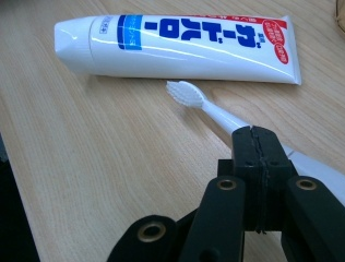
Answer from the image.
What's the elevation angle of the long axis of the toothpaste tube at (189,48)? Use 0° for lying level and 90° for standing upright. 8°
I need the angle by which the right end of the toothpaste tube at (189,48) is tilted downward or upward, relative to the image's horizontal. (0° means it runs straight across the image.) 1° down
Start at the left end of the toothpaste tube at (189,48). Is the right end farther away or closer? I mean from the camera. closer
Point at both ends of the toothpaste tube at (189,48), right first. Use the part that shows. (304,50) and (54,45)
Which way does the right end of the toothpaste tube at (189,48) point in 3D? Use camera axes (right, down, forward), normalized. [0.97, 0.03, -0.25]
